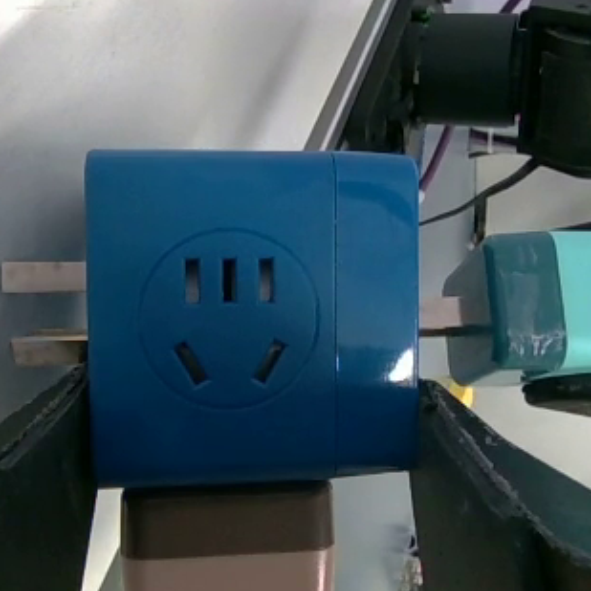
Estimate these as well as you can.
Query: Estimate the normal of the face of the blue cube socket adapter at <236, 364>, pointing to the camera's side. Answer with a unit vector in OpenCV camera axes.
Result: [0.16, -0.01, -0.99]
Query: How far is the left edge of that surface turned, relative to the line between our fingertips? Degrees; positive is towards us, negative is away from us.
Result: 10
